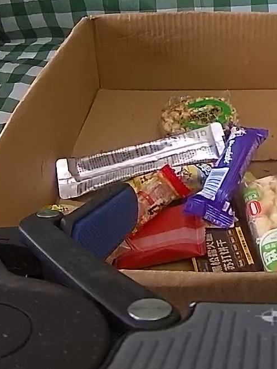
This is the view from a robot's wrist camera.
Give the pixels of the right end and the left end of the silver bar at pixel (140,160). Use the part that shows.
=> (224,137) and (56,181)
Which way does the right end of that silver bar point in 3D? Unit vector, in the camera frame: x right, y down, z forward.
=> (0.95, -0.26, -0.17)
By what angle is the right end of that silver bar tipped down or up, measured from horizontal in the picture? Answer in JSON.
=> {"direction": "up", "degrees": 15}
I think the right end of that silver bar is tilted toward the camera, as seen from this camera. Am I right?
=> yes
